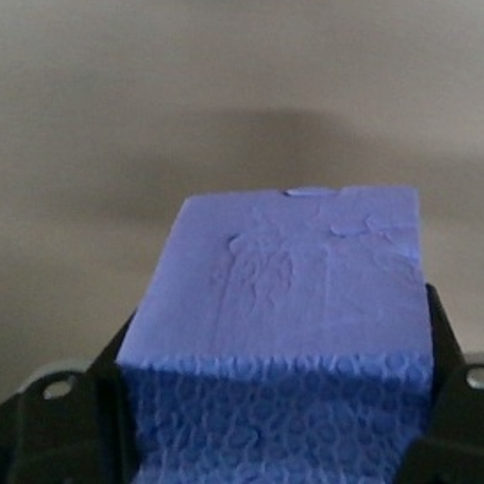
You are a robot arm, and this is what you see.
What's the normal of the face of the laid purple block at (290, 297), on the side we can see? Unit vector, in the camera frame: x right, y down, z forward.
(-0.13, -0.83, -0.55)
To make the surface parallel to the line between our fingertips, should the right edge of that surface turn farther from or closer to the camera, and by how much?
turn it 3 degrees farther from the camera
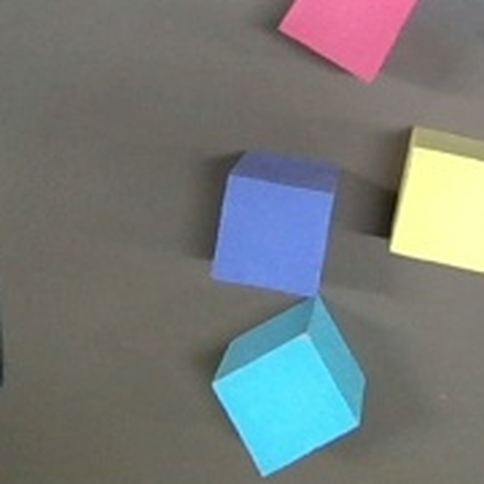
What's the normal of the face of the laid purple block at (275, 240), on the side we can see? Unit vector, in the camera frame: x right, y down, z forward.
(-0.18, 0.26, -0.95)
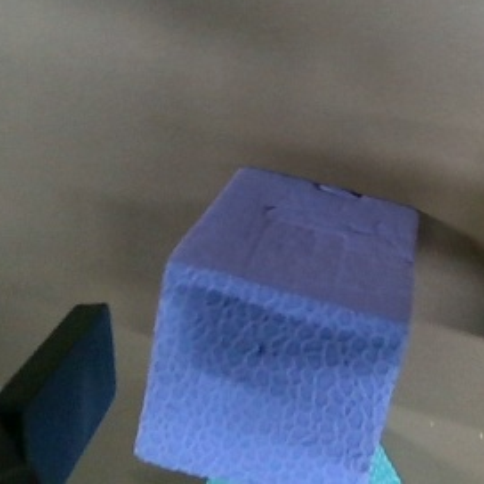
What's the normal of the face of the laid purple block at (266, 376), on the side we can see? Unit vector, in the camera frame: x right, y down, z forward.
(-0.28, 0.43, -0.86)
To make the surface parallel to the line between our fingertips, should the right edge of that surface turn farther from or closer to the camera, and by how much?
turn it 8 degrees farther from the camera
